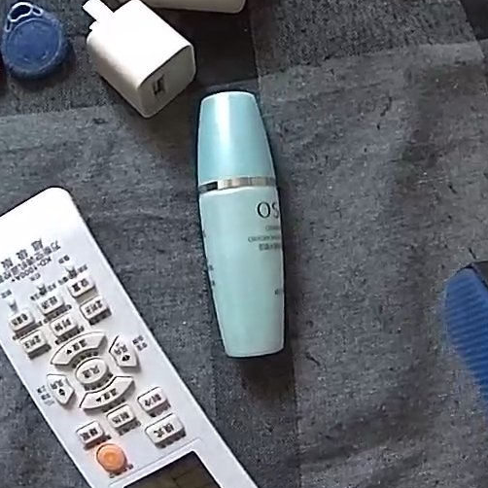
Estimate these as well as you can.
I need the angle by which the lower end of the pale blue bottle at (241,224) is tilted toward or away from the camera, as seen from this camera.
4° toward the camera
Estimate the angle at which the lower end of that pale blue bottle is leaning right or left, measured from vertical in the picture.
7° right
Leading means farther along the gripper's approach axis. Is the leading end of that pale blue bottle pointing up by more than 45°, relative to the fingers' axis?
Yes
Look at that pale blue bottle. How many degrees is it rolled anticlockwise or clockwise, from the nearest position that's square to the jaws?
8° anticlockwise
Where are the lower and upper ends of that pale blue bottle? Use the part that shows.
(257,356) and (224,92)
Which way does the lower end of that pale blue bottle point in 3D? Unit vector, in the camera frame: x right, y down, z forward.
(0.13, 0.99, -0.04)
